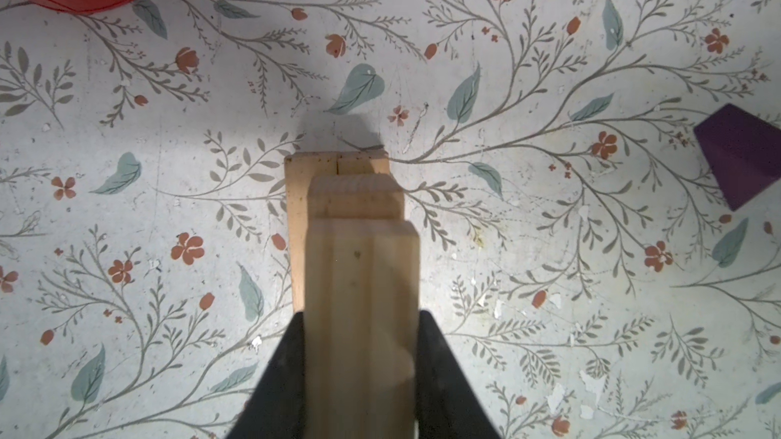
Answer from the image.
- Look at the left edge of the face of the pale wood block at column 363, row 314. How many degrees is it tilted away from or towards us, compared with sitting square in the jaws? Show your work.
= Normal (right, down, forward): (0.11, 0.18, -0.98)
Line between the fingertips: (1.00, -0.02, 0.10)
Result: towards us by 1 degree
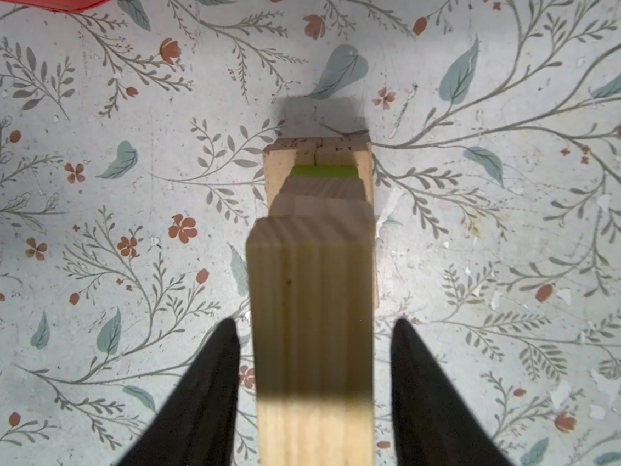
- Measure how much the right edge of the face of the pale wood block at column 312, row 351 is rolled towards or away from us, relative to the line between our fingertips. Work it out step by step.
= Normal (right, down, forward): (-0.08, 0.40, -0.91)
Line between the fingertips: (1.00, 0.00, 0.00)
Result: towards us by 4 degrees
